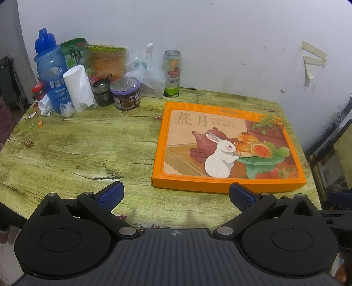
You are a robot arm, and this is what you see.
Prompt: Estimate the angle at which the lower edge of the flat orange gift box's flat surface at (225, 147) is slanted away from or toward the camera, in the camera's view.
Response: toward the camera by 39 degrees

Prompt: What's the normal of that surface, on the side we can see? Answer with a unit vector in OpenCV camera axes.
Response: (0.06, -0.62, -0.78)

